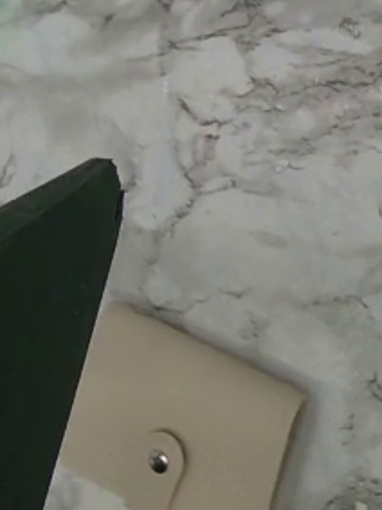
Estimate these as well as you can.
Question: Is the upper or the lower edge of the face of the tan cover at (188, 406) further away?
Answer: Lower.

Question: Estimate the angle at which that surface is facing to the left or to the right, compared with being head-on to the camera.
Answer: Left by 35°.

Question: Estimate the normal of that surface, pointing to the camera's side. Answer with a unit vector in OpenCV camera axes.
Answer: x=-0.56, y=0.13, z=-0.82

